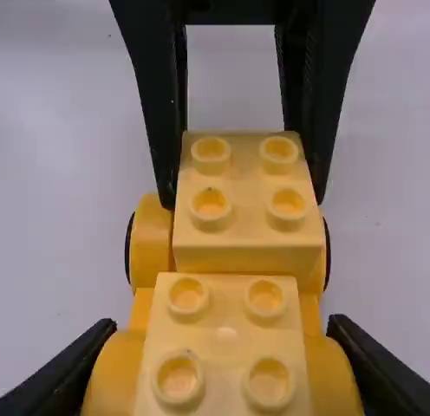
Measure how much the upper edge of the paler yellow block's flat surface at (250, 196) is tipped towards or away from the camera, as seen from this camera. 37 degrees away.
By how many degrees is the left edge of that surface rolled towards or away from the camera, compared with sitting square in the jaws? 1 degree towards.
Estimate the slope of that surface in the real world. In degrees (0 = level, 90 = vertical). 8 degrees.
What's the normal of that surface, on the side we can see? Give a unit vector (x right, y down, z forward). x=-0.02, y=-0.57, z=-0.82
